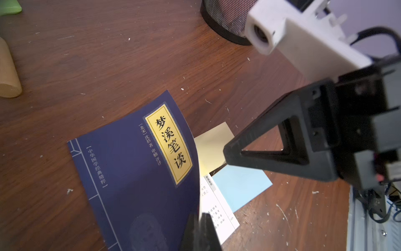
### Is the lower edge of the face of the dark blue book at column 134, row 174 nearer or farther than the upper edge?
nearer

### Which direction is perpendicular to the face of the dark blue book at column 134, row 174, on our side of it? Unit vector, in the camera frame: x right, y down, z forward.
(0.33, -0.45, -0.83)

